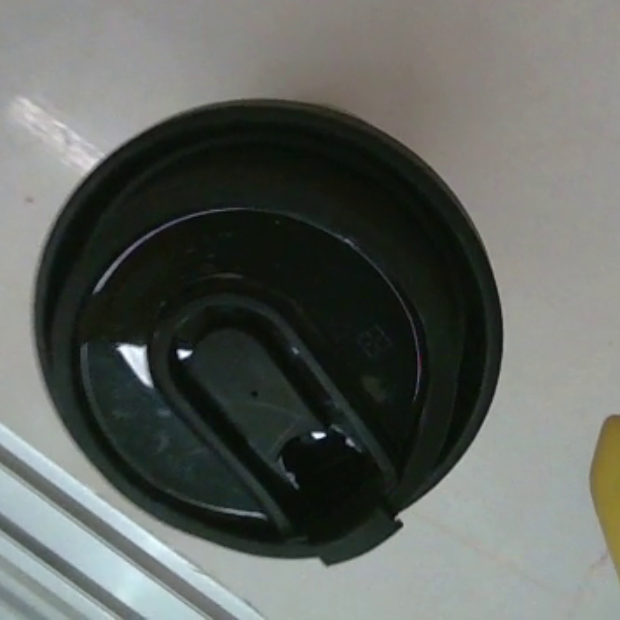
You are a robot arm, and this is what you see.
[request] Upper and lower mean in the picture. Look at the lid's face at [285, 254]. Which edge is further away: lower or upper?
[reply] lower
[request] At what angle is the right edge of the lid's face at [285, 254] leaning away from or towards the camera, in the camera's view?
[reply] 6 degrees towards
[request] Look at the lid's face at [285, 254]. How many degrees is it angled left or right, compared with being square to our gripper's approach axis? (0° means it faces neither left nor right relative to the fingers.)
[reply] 7 degrees left
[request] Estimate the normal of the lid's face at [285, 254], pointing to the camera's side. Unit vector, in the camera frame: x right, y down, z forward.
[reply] (-0.07, 0.33, -0.94)
